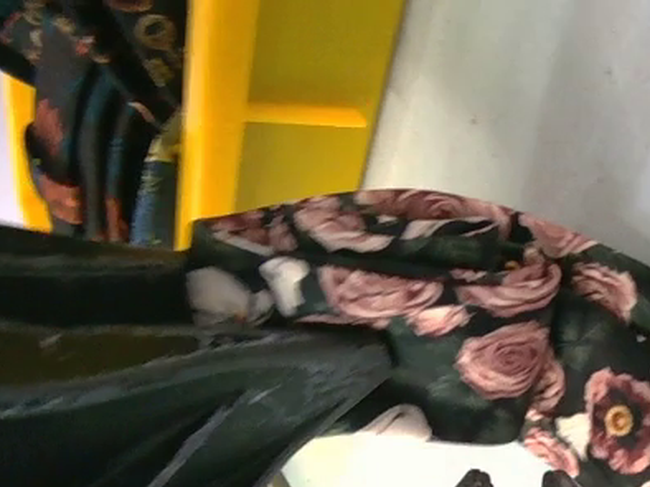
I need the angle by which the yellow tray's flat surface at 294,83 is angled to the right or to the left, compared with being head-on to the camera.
to the right by 38 degrees
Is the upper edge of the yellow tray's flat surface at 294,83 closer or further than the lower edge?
closer
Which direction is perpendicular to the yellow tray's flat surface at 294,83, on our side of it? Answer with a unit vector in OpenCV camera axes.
(0.60, 0.52, -0.61)
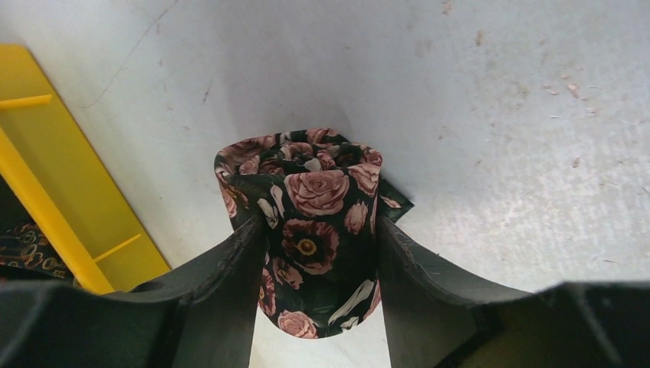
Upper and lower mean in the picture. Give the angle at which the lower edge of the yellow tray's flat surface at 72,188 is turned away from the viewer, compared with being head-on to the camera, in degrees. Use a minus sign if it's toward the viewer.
-24
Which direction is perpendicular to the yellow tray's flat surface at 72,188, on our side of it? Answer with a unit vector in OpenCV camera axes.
(0.85, -0.37, -0.37)
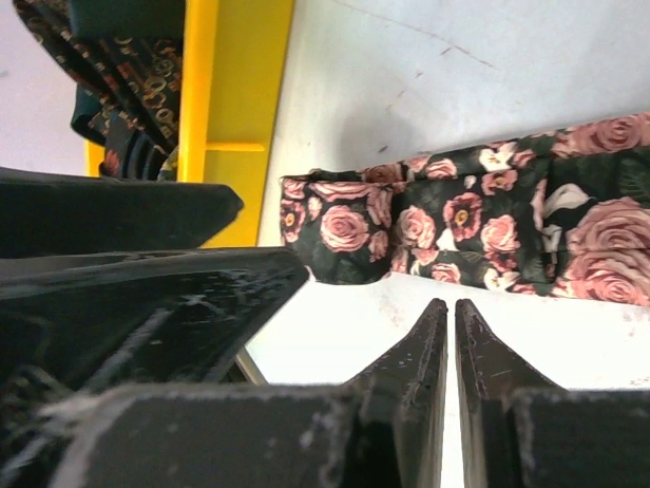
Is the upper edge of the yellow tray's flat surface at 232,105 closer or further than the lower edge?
closer
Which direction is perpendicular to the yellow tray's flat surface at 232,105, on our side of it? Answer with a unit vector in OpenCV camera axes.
(0.68, 0.49, -0.55)
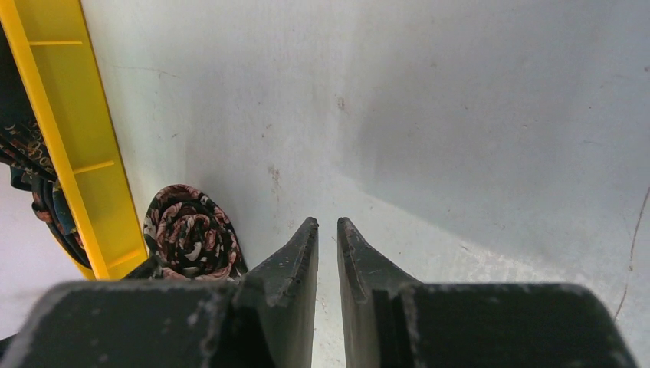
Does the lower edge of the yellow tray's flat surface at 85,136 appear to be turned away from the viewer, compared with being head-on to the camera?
yes
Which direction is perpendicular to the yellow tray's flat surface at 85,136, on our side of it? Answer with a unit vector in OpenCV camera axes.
(0.88, 0.23, -0.42)
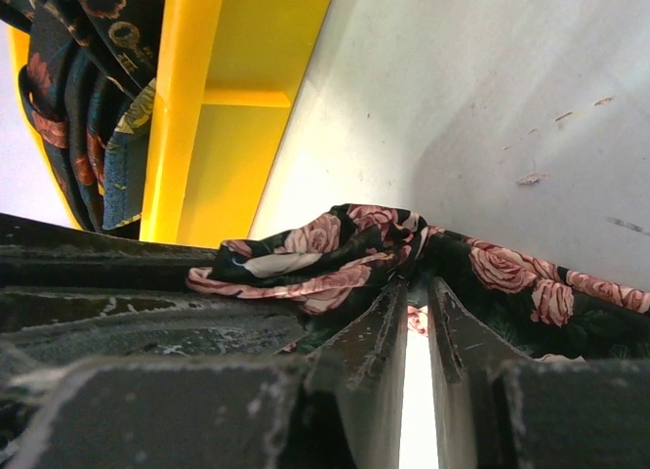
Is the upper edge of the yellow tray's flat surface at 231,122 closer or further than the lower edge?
closer
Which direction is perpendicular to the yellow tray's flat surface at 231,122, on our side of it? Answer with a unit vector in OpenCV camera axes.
(0.64, 0.69, -0.34)
